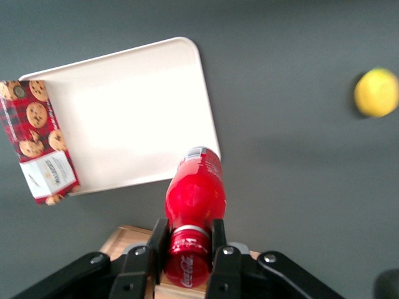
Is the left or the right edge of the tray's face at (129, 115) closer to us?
right
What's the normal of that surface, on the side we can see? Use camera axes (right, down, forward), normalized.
(-0.08, 0.26, -0.96)
